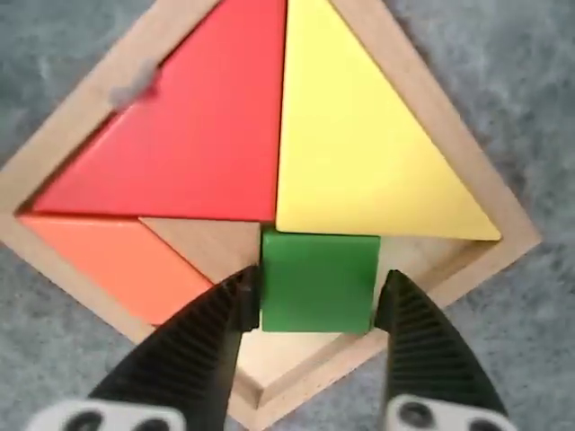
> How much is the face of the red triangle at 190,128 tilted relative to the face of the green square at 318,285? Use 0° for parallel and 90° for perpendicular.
1 degree
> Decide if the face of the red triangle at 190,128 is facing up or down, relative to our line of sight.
Down
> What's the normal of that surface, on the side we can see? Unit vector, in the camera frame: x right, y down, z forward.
(0.00, 0.34, -0.94)
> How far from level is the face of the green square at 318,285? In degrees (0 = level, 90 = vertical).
2 degrees
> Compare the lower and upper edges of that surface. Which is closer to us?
The upper edge
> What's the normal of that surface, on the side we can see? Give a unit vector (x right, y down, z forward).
(0.01, 0.33, -0.94)
